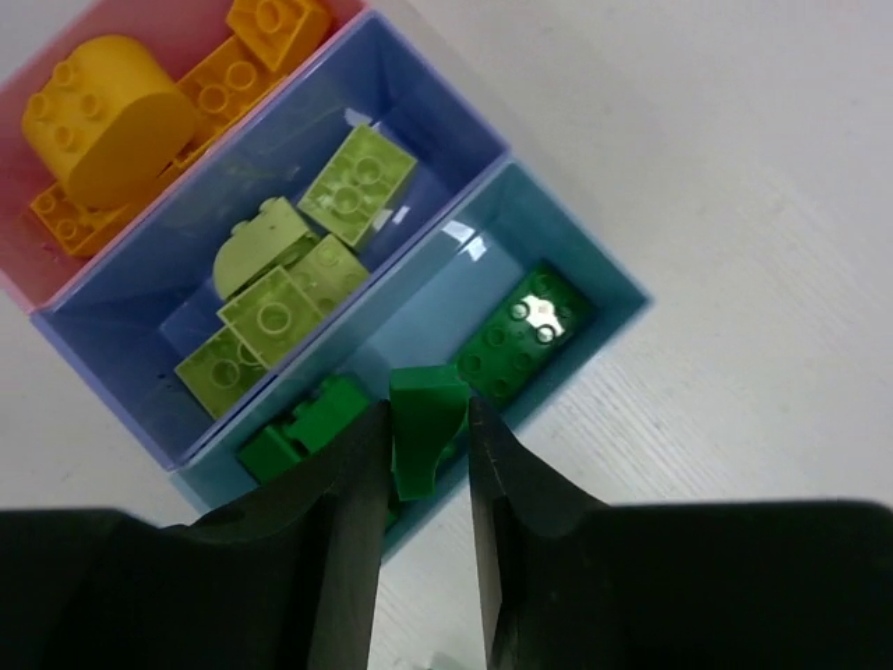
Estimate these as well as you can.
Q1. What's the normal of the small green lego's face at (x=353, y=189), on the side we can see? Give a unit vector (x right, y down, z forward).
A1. [0.07, -0.03, -1.00]

